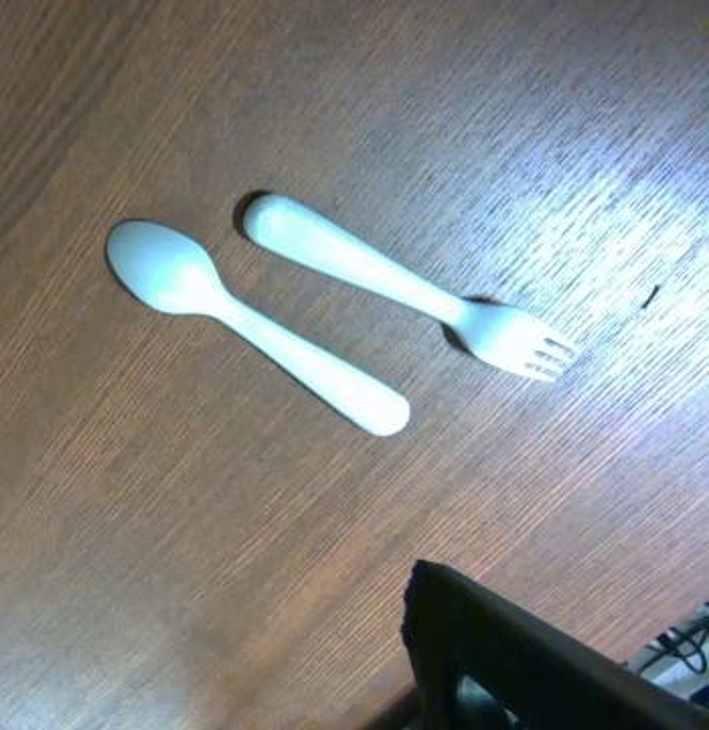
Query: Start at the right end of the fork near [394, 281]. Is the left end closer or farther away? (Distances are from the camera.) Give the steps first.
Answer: Ends: left [247, 209]; right [567, 367]
Axis, right to left (right, down, forward): x=-0.80, y=-0.42, z=-0.42
Result: closer
